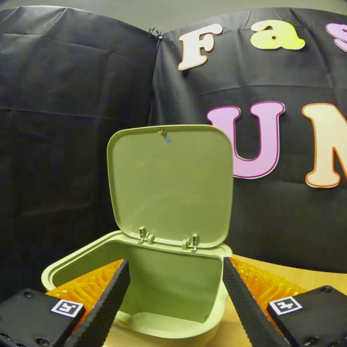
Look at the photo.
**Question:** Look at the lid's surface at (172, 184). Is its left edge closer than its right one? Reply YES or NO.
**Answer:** NO

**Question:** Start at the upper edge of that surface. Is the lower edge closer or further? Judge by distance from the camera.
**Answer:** further

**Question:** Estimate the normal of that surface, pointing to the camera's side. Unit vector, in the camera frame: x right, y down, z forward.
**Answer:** x=-0.26, y=0.14, z=-0.95

